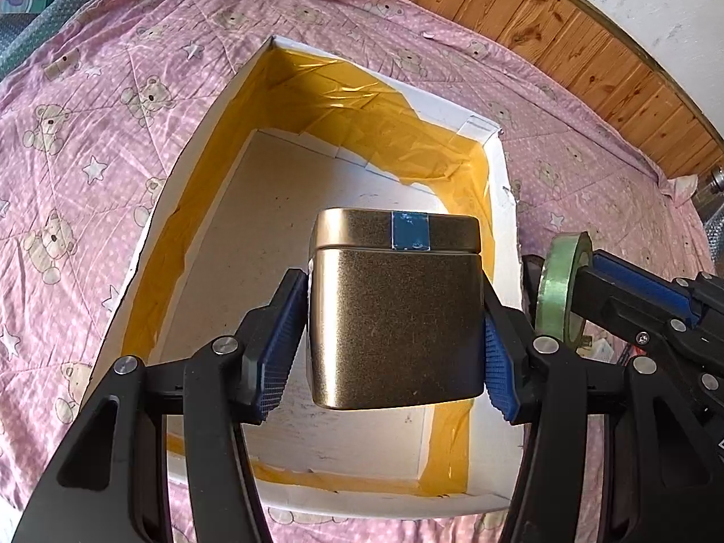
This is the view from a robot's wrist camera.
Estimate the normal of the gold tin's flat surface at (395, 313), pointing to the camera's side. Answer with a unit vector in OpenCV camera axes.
[0.18, -0.07, -0.98]
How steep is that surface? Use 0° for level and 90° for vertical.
18 degrees
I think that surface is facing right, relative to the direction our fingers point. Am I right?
yes
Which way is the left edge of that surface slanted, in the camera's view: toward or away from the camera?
toward
